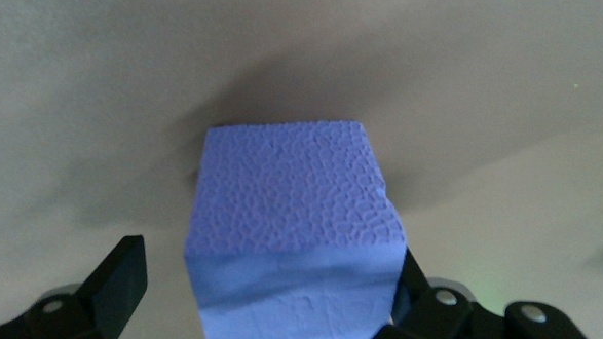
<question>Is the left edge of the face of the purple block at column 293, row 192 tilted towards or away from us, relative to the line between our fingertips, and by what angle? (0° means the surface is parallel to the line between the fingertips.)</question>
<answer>0°</answer>
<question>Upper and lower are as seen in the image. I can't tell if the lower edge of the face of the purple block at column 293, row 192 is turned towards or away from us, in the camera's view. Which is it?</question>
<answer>towards</answer>
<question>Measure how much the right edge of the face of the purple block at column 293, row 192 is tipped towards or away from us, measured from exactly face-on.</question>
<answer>0°</answer>
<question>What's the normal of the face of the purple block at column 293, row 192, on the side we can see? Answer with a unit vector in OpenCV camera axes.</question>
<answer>x=0.02, y=-0.72, z=-0.69</answer>
